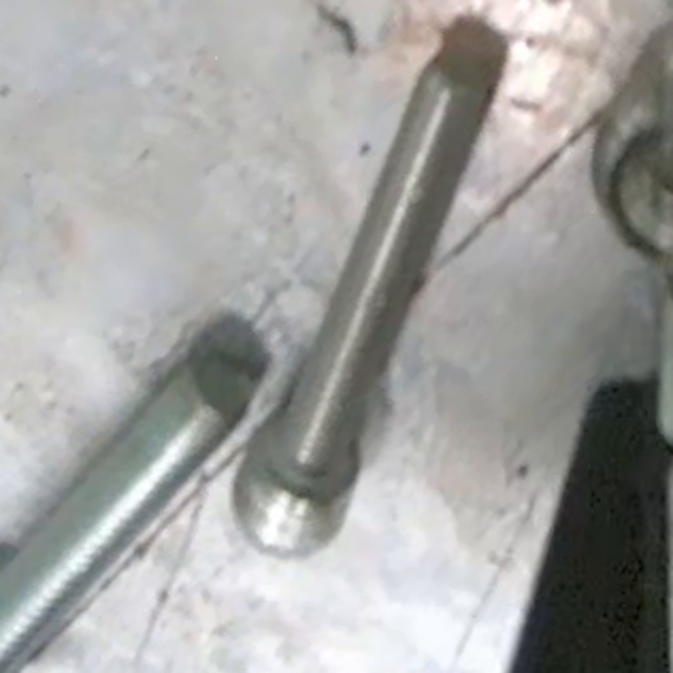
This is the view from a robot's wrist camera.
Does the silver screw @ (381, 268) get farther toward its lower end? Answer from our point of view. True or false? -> True
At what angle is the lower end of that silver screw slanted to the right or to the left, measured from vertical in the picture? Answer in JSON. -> {"direction": "left", "degrees": 22}
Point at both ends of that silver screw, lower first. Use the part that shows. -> (267, 552) and (480, 20)
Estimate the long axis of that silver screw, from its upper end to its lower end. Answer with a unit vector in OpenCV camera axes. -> (-0.29, 0.68, 0.68)
